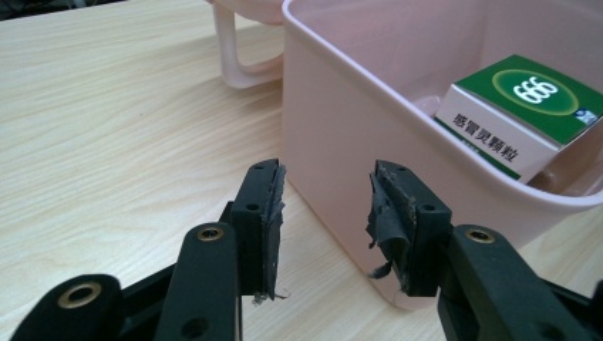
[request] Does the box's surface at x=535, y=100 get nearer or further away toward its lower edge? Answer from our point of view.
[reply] Nearer
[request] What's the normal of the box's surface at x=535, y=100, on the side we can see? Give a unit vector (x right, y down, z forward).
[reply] (0.05, -0.65, -0.76)
